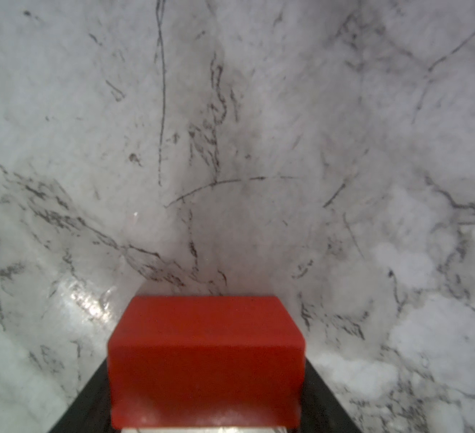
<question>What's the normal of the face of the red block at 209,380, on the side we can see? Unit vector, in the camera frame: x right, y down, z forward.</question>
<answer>[0.14, 0.11, -0.98]</answer>
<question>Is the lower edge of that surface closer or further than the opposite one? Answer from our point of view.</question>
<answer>further</answer>
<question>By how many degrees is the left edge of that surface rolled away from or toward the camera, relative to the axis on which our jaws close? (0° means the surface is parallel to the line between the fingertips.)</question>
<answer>away by 1°</answer>
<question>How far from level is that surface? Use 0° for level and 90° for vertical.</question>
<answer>4°</answer>
